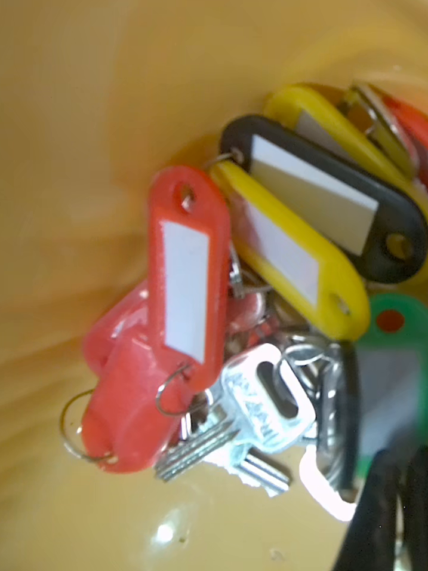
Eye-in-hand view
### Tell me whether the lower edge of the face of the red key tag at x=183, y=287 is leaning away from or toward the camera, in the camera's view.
Away.

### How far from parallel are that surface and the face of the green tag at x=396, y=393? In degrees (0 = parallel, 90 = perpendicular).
30°.

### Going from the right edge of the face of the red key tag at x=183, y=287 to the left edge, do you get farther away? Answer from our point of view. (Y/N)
Y

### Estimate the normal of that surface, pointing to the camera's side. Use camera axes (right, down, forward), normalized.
(-0.52, 0.42, -0.75)

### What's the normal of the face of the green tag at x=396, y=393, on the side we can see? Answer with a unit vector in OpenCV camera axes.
(-0.23, 0.06, -0.97)

